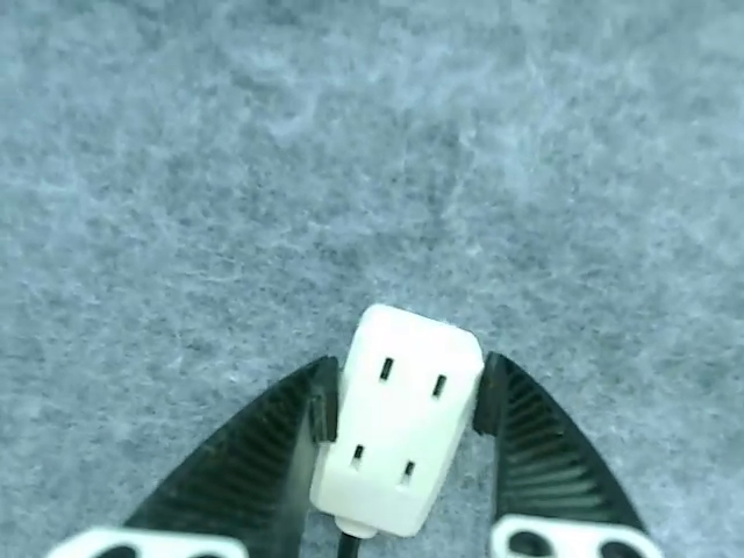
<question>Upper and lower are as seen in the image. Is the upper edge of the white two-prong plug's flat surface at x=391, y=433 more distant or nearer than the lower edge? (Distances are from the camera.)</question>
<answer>Nearer</answer>
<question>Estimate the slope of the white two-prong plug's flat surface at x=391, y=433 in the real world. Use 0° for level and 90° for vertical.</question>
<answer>5 degrees</answer>
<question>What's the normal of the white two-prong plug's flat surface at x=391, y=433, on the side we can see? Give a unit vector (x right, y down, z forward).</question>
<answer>x=-0.13, y=0.12, z=-0.98</answer>
